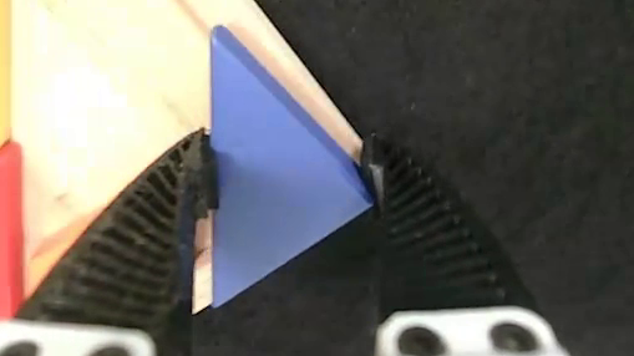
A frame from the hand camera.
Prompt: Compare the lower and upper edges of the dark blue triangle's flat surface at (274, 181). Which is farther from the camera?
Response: lower

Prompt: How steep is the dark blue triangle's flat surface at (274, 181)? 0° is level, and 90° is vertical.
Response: 8°

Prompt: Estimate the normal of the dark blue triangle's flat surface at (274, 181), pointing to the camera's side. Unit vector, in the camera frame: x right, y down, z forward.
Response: x=-0.05, y=0.52, z=-0.85

